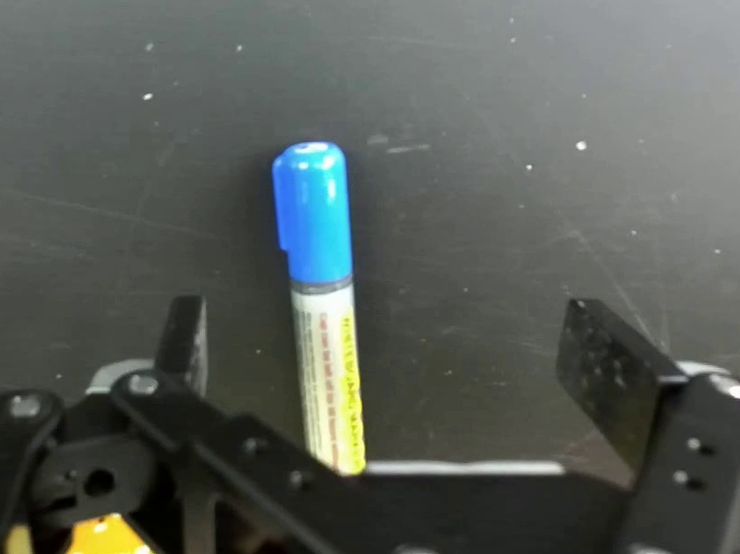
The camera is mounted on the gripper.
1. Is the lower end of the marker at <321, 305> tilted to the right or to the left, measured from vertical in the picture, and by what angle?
to the right by 6 degrees
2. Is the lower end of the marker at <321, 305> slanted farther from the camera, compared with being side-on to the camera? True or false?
true
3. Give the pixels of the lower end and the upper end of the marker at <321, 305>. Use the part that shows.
<339, 475> and <305, 142>
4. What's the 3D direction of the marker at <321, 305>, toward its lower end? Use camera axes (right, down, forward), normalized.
[0.06, 0.91, 0.41]
